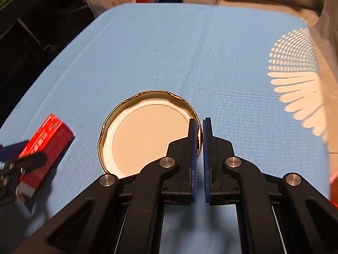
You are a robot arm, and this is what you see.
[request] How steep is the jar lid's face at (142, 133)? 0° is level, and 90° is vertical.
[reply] 6 deg.
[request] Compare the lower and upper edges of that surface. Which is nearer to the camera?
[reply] The lower edge.
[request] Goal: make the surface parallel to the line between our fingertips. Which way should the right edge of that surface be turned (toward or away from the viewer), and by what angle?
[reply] Turn it 6 deg away from the viewer.
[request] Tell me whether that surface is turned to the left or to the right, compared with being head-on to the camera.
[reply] To the left.
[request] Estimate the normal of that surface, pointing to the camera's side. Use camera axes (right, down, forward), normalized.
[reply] (-0.24, -0.41, -0.88)
